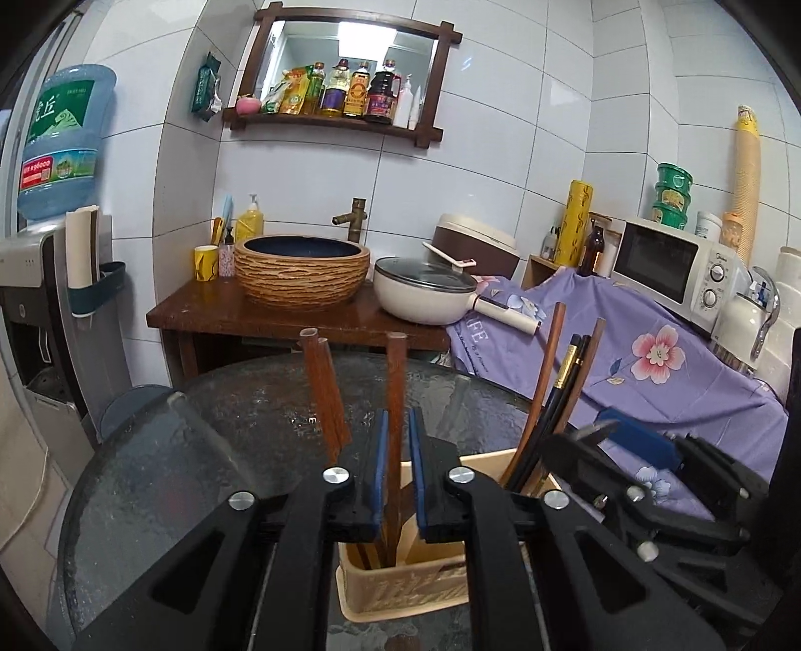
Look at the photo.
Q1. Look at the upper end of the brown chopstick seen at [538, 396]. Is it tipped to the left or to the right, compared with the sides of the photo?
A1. To the right.

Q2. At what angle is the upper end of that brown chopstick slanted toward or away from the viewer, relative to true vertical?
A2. Away from the viewer by 26°.

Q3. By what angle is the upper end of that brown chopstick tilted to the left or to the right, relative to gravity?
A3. To the left by 9°.

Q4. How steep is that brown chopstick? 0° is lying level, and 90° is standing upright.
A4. 63°.

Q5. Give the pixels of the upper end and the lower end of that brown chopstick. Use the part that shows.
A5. [562, 303] and [505, 486]

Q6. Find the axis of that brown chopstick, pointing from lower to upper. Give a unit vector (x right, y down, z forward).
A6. x=0.29, y=-0.95, z=0.07

